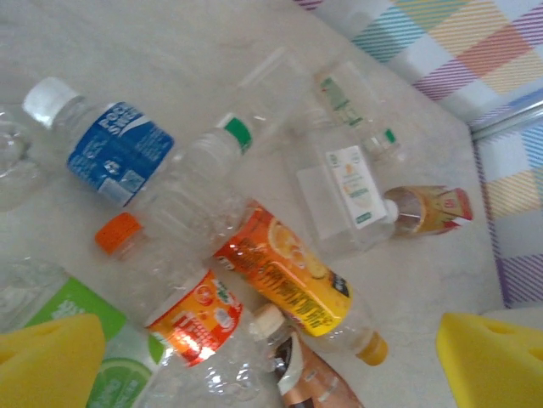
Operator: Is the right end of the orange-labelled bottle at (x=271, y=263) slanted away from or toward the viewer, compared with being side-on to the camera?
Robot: away from the viewer
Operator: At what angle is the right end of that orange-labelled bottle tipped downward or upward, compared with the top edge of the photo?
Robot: downward by 39°
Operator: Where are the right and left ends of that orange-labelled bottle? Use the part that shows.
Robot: (x=386, y=354) and (x=167, y=179)
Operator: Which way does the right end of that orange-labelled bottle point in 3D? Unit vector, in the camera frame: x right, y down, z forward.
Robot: [0.71, 0.62, 0.33]
